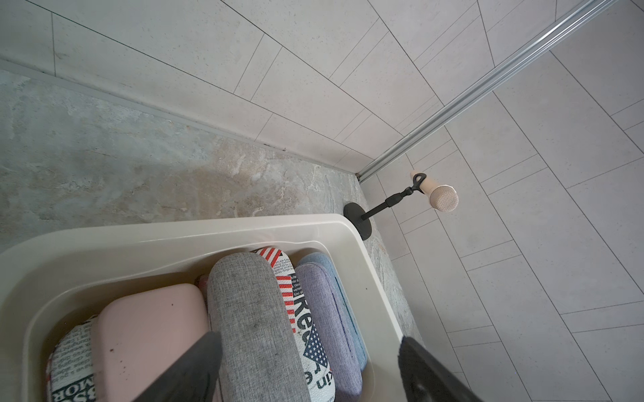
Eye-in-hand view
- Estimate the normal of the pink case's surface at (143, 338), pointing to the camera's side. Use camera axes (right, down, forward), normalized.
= x=0.64, y=-0.56, z=-0.52
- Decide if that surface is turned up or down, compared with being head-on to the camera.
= up
